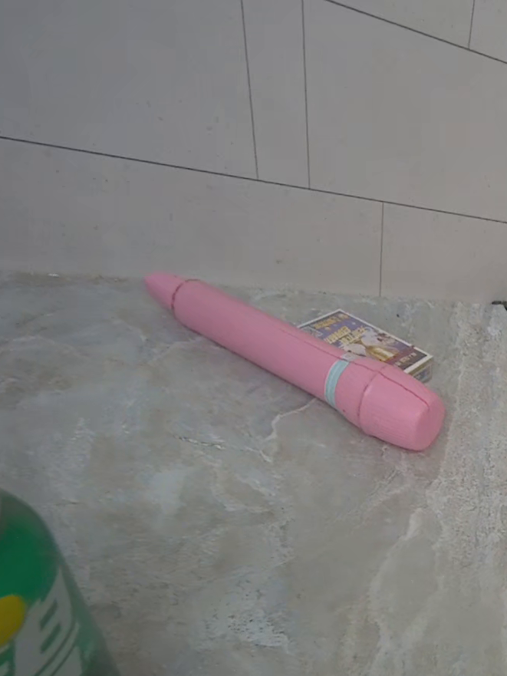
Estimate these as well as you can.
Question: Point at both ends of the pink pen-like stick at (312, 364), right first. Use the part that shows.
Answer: (438, 432) and (146, 276)

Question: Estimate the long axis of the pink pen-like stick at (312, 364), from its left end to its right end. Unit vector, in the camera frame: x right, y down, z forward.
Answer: (0.62, 0.32, -0.71)

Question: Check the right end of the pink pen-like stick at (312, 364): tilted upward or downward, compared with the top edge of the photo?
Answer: Downward.

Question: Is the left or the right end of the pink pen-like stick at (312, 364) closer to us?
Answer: The right end.

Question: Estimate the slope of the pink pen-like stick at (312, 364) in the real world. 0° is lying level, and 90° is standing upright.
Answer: 3°.

